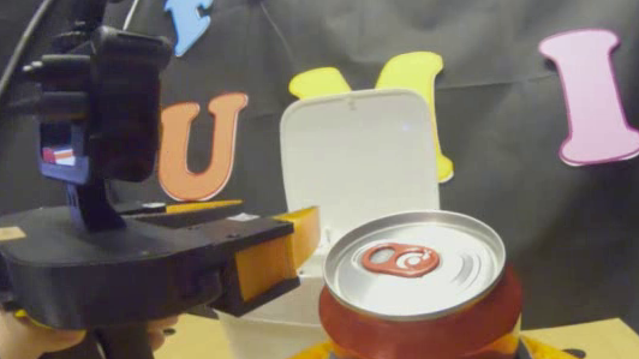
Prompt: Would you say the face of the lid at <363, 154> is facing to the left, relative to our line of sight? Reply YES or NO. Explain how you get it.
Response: Normal (right, down, forward): (-0.42, 0.08, -0.90)
Result: YES

